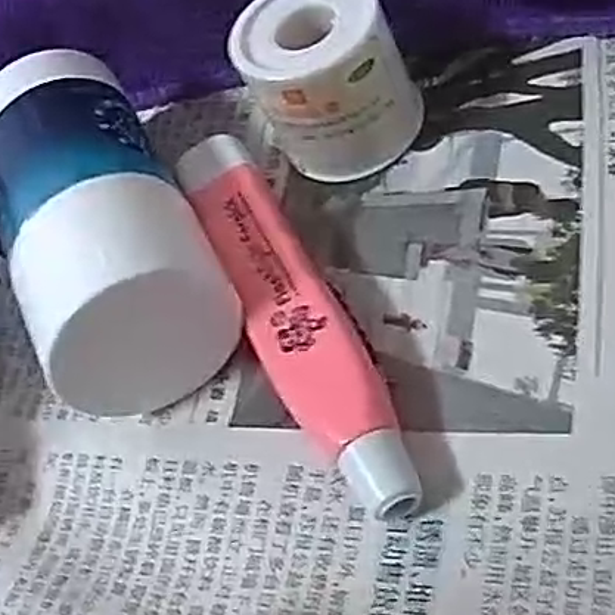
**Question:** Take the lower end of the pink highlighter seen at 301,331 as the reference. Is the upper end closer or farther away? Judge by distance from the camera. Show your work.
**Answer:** Ends: upper 200,143; lower 403,519
Axis, lower to upper (right, down, forward): x=-0.40, y=-0.71, z=0.58
Result: farther away

